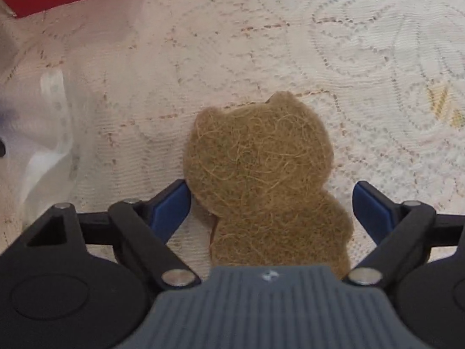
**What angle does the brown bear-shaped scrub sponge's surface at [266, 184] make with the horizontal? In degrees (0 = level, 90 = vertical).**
2 degrees.

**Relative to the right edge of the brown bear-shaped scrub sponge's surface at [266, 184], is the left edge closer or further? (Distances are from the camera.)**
Closer.

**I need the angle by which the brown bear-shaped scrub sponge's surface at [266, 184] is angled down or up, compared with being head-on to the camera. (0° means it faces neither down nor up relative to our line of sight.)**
1 degree down.

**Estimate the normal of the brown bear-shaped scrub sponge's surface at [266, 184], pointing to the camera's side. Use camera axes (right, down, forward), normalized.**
(0.07, -0.01, -1.00)

